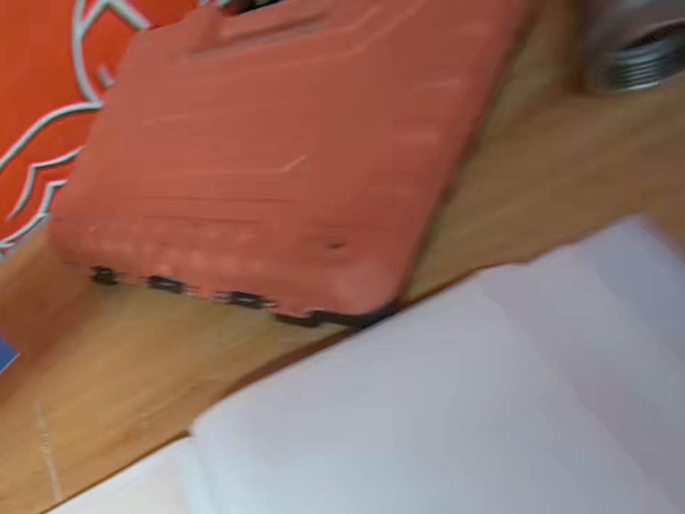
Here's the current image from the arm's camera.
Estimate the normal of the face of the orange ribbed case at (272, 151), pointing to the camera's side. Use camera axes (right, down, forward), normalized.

[-0.26, -0.53, -0.81]

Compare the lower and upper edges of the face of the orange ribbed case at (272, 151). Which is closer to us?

The lower edge

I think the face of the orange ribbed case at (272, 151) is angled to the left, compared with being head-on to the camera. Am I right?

Yes

